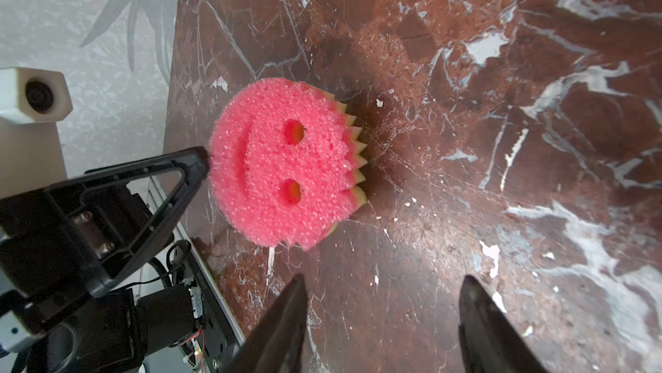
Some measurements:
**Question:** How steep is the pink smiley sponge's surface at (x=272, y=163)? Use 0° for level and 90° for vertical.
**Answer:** 16°.

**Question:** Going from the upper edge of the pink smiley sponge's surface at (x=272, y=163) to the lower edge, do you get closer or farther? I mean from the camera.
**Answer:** Farther.

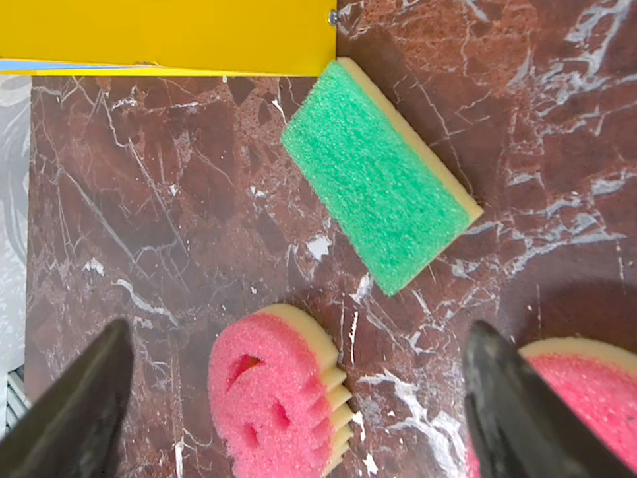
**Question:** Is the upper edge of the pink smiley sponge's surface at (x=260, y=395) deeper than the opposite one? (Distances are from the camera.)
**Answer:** No.

